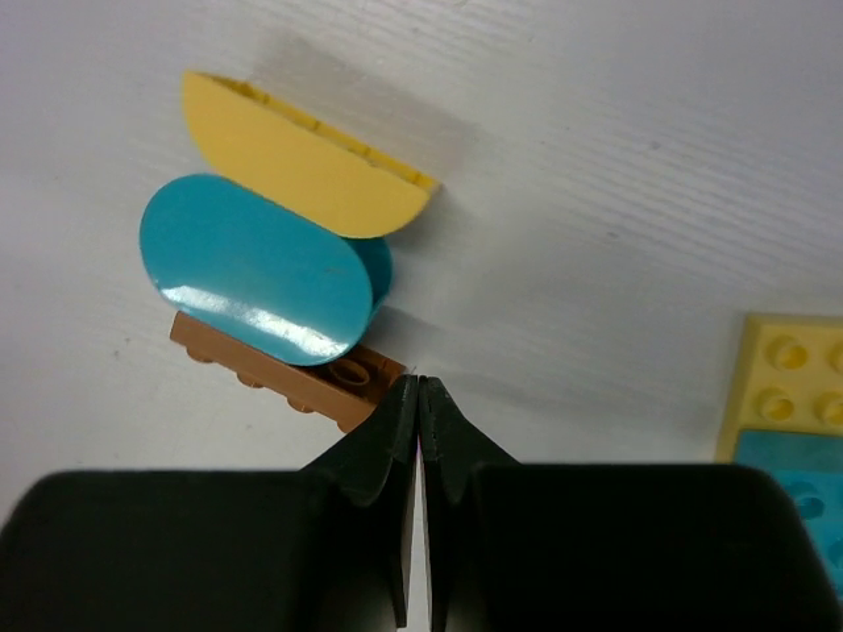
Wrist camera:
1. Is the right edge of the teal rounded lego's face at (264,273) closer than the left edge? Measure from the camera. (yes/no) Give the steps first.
Normal (right, down, forward): x=-0.11, y=0.32, z=-0.94
Result: Yes
